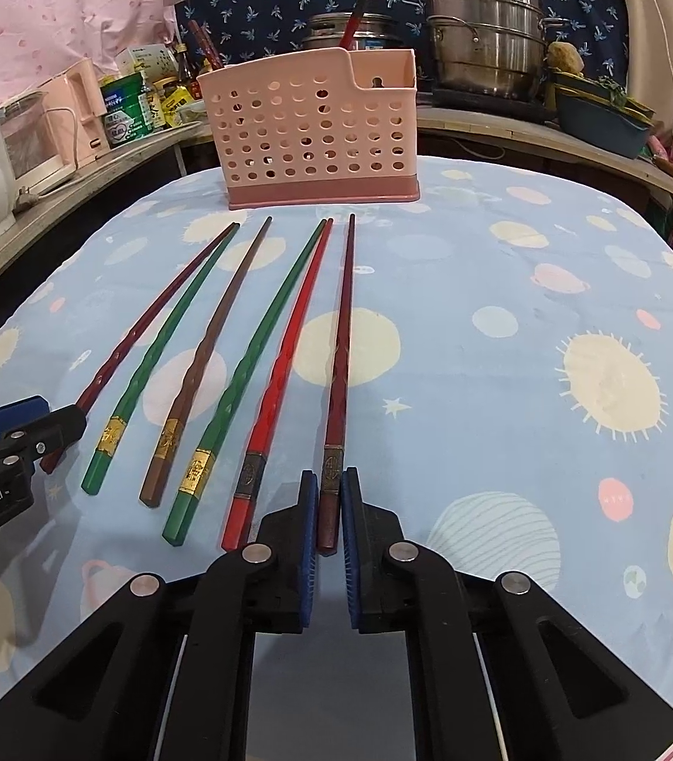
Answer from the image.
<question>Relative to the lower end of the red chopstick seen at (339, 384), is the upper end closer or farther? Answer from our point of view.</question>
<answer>farther</answer>
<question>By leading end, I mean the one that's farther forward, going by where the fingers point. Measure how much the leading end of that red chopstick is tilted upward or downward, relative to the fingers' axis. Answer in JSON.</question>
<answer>{"direction": "up", "degrees": 37}</answer>
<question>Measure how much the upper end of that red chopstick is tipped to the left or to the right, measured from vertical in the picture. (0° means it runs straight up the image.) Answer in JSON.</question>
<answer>{"direction": "right", "degrees": 5}</answer>
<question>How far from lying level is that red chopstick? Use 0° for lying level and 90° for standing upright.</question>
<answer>0 deg</answer>
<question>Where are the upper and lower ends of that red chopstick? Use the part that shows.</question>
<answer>(352, 213) and (325, 554)</answer>
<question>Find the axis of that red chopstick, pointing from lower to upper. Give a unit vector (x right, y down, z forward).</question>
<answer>x=0.07, y=-0.77, z=0.64</answer>
